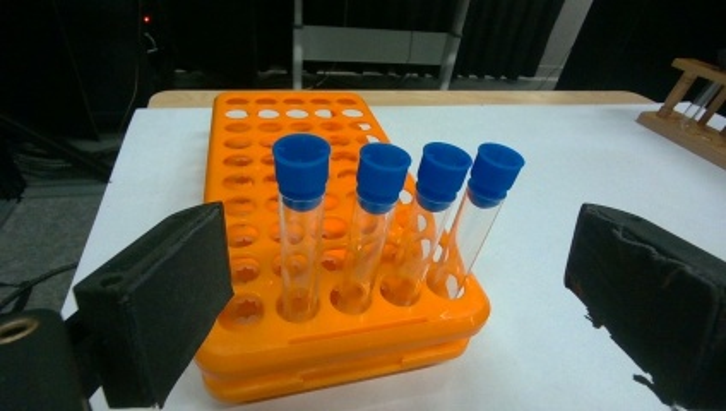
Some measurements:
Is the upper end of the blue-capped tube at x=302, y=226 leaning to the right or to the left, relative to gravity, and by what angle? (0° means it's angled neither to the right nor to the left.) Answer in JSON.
{"direction": "none", "degrees": 0}
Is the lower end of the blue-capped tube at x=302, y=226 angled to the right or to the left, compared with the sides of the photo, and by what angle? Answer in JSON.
{"direction": "left", "degrees": 1}
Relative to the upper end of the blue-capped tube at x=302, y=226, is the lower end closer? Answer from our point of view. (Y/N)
N
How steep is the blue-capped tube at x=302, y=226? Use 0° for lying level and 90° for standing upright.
87°
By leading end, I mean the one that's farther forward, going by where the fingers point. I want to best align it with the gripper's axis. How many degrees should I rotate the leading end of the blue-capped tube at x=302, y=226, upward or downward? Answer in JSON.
{"turn": "up", "degrees": 66}
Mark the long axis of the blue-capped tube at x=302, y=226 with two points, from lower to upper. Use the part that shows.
x=300, y=321 and x=304, y=134
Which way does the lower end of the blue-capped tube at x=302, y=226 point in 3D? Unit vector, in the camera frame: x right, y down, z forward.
(-0.12, 0.75, 0.65)
